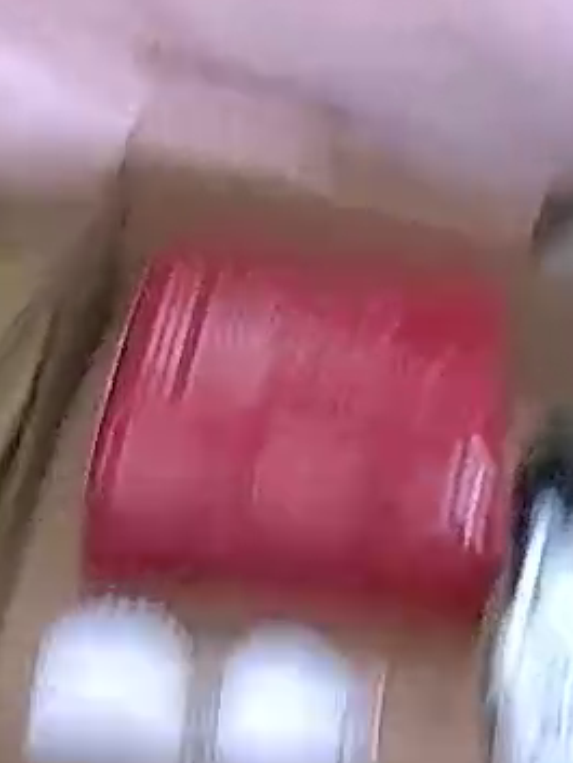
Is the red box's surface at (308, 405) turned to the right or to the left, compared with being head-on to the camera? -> right
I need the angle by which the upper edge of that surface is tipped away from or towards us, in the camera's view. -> away by 52°
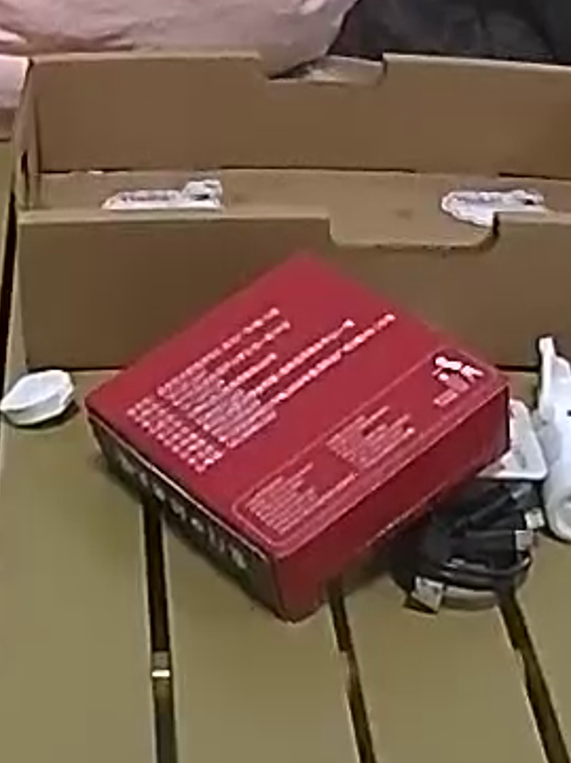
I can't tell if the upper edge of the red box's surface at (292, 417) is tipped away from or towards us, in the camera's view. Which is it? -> away
